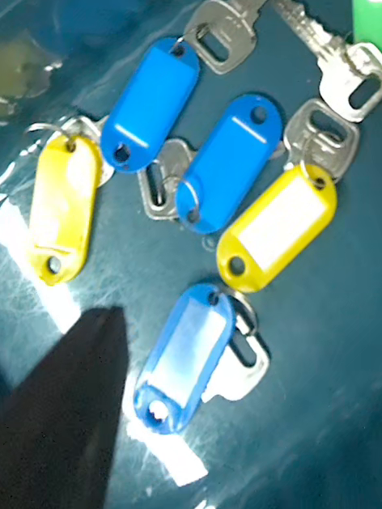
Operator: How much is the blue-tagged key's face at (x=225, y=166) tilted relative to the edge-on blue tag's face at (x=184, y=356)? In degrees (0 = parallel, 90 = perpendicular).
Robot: 3°
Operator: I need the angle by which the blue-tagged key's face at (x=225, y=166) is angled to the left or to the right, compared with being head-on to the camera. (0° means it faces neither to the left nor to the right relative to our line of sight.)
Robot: left by 9°
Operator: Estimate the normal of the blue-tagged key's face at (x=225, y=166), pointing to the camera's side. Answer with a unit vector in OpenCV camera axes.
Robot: [-0.21, 0.13, -0.97]
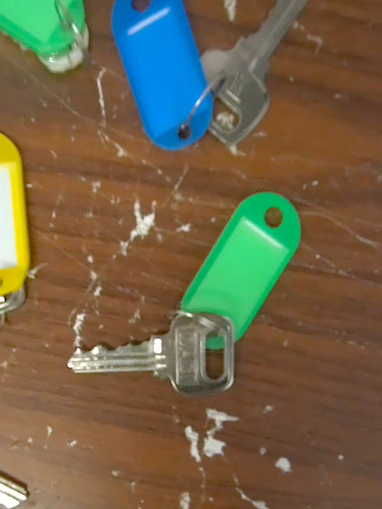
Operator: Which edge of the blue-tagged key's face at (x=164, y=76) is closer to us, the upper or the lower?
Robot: lower
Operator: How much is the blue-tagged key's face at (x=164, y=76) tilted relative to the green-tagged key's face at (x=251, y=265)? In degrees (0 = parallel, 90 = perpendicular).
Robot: 6°
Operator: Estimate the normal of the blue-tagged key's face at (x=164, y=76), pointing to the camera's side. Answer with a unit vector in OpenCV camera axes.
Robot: [0.04, -0.13, -0.99]
